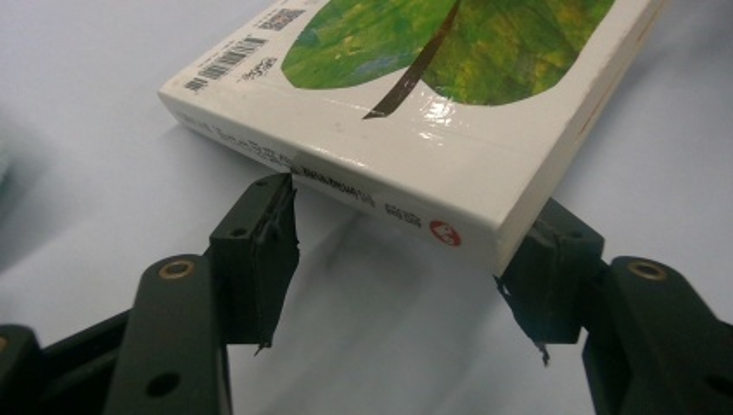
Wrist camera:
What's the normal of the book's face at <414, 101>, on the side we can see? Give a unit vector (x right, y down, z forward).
x=-0.23, y=-0.53, z=-0.82
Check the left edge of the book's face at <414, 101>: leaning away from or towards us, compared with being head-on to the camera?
away from us
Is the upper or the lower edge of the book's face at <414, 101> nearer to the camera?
the lower edge
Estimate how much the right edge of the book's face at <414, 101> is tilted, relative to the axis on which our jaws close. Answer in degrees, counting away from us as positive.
-13
